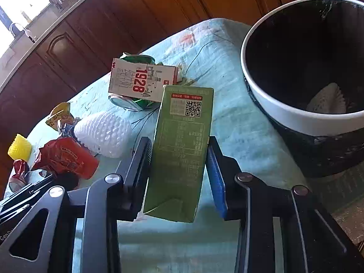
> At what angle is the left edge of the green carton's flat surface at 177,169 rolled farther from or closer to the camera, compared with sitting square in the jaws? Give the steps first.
Normal (right, down, forward): x=-0.10, y=-0.14, z=-0.99
Line between the fingertips: x=1.00, y=0.00, z=0.03
Result: farther by 7 deg
